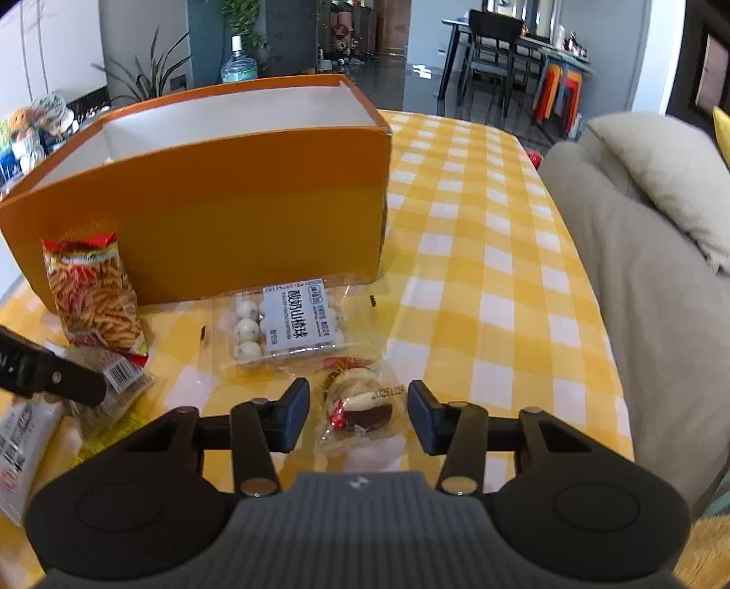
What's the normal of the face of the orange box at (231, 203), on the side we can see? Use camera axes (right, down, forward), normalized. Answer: [0.18, 0.68, -0.71]
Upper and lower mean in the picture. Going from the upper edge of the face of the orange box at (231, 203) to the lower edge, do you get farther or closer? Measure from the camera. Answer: farther
